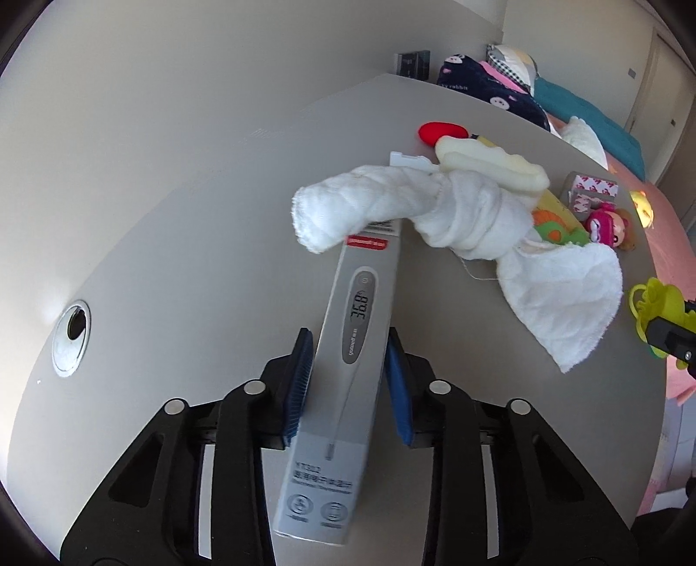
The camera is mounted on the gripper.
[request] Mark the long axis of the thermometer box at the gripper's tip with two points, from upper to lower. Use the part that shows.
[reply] x=378, y=215 and x=308, y=542
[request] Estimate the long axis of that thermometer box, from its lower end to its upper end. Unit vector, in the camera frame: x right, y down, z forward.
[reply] x=0.20, y=-0.83, z=0.53
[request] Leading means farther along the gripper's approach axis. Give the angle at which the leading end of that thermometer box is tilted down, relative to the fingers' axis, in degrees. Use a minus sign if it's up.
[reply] -41
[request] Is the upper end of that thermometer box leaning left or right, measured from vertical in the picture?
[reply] Right.
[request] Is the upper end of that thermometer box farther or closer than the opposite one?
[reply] Farther.
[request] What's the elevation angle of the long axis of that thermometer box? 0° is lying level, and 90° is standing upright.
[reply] 1 degree.
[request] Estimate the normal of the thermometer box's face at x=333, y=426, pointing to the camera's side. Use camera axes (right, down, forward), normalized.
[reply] x=0.00, y=-0.56, z=-0.83
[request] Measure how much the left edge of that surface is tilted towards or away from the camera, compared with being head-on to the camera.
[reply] Away from the camera by 3 degrees.
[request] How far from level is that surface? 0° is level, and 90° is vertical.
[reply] 3 degrees.
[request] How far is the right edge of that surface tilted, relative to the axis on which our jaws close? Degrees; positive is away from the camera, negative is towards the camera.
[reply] -1
